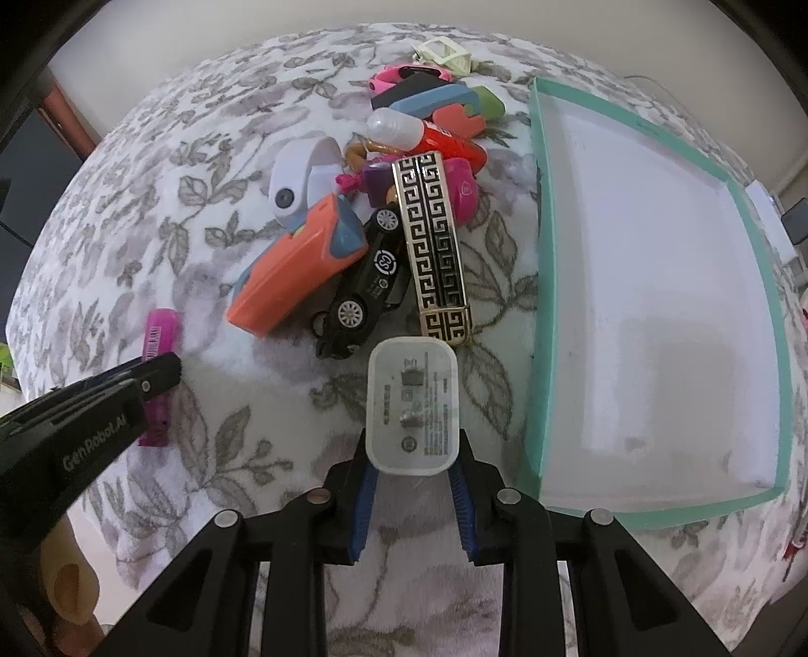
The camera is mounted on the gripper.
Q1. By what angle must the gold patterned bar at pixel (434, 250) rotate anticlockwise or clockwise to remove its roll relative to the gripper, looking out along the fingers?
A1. Turn it 10 deg clockwise.

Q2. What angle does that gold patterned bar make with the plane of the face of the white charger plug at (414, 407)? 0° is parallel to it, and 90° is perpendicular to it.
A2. 31 deg.

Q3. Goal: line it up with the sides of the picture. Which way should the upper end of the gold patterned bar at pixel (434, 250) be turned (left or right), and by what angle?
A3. Turn it 10 deg right.

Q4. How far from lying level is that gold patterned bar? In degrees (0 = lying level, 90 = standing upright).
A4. 30 deg.

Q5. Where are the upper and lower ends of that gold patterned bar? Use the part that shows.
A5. (416, 155) and (449, 347)

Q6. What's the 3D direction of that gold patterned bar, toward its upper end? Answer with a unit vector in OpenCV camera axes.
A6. x=-0.18, y=-0.97, z=-0.19

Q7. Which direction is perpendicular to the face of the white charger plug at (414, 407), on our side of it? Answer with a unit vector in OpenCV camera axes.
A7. x=-0.09, y=-0.34, z=-0.94

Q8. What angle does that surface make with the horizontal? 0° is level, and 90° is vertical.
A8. 2 deg.

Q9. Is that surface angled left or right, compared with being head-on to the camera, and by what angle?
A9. 3 deg left.

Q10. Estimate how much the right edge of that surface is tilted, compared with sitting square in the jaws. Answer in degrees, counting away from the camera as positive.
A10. -4

